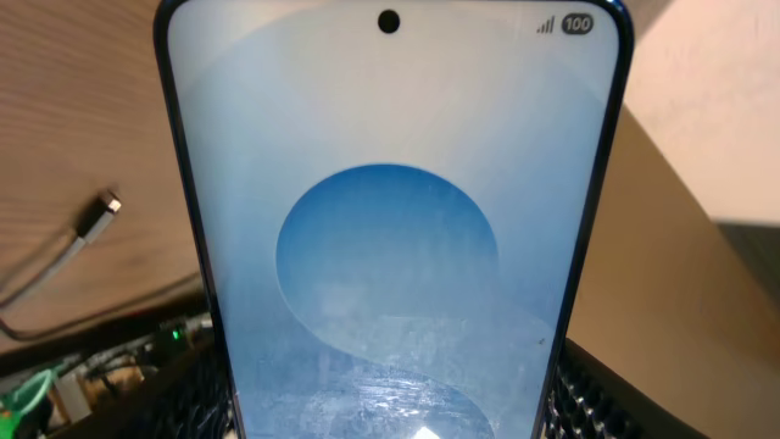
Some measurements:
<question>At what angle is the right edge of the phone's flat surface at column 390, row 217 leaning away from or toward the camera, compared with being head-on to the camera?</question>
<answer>Toward by 3 deg.</answer>
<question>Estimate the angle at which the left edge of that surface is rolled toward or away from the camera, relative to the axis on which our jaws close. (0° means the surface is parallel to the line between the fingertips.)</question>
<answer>Away by 2 deg.</answer>
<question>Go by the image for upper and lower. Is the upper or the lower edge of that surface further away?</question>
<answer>Lower.</answer>
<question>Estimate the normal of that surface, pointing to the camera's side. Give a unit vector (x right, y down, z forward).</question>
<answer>x=-0.05, y=0.39, z=-0.92</answer>
